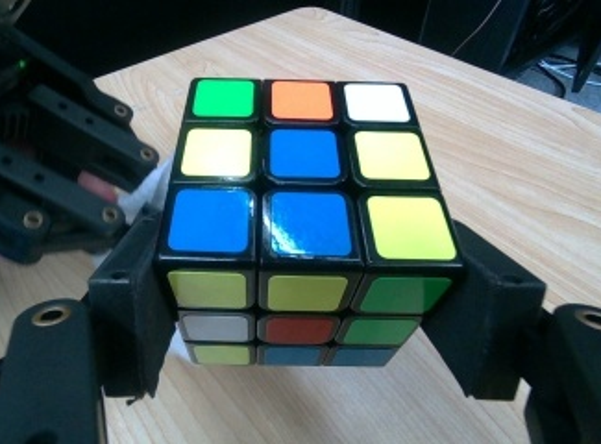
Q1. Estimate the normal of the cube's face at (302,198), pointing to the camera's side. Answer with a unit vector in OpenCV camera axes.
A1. x=0.09, y=-0.58, z=-0.81

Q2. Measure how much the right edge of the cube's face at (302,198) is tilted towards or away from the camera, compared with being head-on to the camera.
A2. away by 7 degrees

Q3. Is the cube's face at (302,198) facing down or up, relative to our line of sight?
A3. up

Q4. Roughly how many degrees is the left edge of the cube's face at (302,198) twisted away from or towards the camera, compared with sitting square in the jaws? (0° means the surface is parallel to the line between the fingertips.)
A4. 0 degrees

